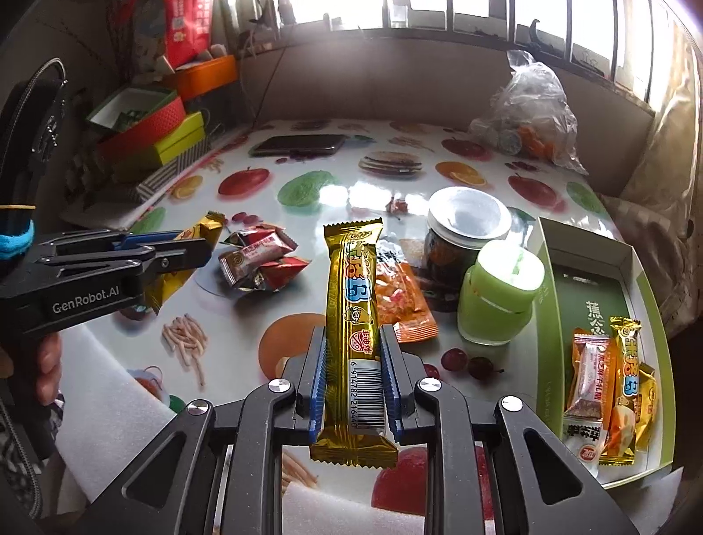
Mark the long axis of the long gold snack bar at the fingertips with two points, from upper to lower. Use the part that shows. (352, 218) and (352, 468)
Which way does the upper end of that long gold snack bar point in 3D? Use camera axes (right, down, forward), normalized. (0.00, -0.78, 0.63)
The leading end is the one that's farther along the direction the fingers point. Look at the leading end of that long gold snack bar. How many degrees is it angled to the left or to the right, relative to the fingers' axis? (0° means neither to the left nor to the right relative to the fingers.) 0°
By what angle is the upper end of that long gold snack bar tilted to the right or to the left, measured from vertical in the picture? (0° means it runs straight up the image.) 0°
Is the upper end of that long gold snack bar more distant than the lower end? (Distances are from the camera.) yes
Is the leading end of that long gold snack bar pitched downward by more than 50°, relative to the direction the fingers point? no
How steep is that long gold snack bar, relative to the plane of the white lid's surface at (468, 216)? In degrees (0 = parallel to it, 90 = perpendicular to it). 3°
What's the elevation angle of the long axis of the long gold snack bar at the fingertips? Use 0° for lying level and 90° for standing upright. 3°
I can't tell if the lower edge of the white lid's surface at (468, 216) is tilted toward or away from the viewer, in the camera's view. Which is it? toward
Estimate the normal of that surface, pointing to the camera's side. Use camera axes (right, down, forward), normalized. (-0.09, -0.66, -0.75)
